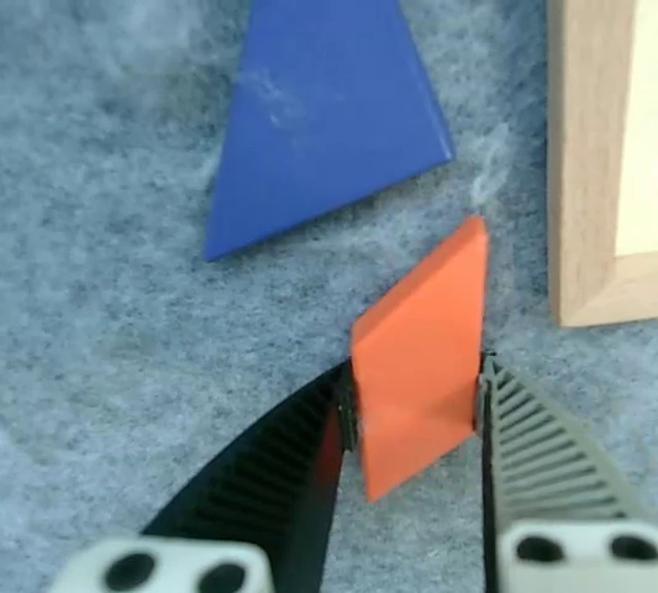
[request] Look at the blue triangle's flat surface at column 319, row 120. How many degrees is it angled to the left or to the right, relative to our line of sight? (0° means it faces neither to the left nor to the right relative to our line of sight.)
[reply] 5° to the left
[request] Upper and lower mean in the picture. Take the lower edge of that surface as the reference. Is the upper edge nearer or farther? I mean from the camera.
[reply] Nearer
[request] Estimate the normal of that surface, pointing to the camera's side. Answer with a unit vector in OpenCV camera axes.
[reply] (-0.06, 0.56, -0.83)
